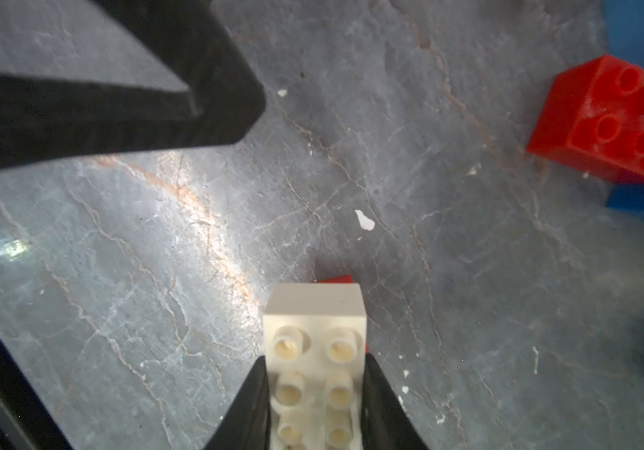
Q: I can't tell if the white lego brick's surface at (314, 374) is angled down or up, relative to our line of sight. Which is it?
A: Down
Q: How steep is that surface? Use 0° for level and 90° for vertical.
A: 5°
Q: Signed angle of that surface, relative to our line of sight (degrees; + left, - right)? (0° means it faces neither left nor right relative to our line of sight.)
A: 4
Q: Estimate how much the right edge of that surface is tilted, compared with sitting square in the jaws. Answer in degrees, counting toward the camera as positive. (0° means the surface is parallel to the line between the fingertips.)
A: 3
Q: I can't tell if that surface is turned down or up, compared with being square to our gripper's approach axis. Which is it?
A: Up
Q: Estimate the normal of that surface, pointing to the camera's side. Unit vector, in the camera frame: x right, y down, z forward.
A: (-0.03, 0.16, -0.99)
